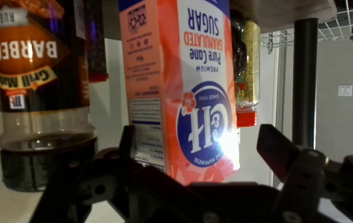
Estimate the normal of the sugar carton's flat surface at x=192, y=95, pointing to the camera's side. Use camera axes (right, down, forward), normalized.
x=0.74, y=0.00, z=-0.67

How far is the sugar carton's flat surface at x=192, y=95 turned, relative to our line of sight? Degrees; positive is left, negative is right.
-52

